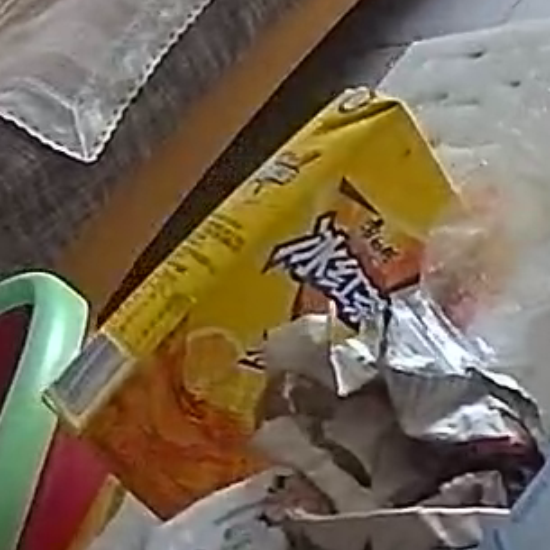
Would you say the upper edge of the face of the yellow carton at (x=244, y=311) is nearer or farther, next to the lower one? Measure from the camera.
Nearer
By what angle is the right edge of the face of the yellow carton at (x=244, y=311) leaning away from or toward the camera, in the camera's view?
24 deg away
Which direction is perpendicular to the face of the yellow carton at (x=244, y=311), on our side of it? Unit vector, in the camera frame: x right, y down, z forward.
(0.42, 0.21, -0.88)
